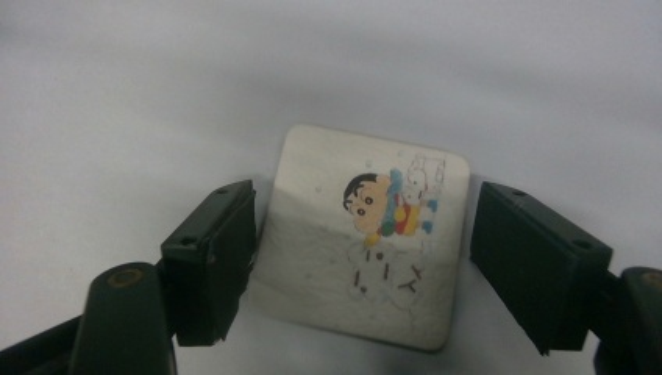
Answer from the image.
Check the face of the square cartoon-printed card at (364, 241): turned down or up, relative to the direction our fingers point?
Up

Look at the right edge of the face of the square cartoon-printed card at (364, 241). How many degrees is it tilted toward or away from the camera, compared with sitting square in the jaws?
Toward by 2°

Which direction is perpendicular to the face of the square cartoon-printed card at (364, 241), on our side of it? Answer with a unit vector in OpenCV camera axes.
[-0.02, -0.14, -0.99]

